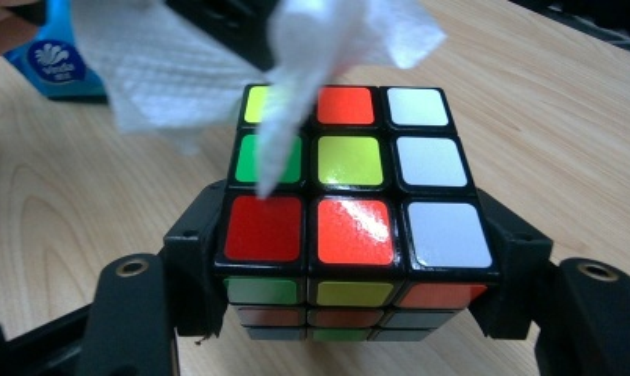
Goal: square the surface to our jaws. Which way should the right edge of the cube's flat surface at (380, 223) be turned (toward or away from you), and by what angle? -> Turn it 1° toward me
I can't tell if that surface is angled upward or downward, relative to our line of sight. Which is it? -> Up
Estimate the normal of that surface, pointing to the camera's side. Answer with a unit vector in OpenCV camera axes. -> (0.05, -0.47, -0.88)
